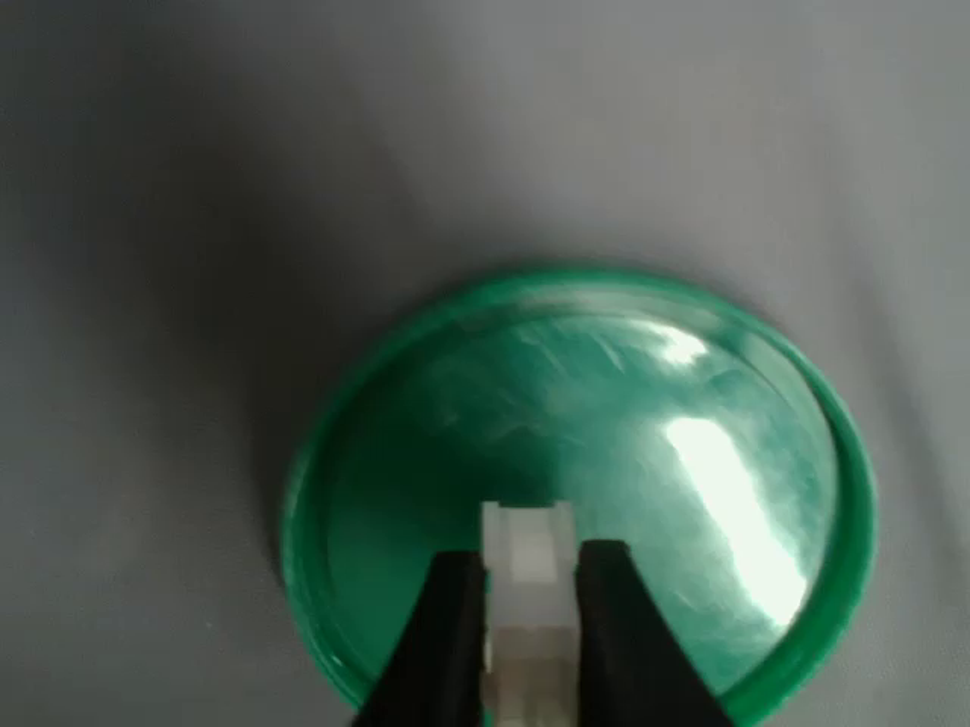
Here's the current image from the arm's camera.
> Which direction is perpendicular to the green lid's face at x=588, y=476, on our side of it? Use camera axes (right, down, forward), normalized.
[0.01, 0.38, -0.93]
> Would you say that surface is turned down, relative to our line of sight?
Yep
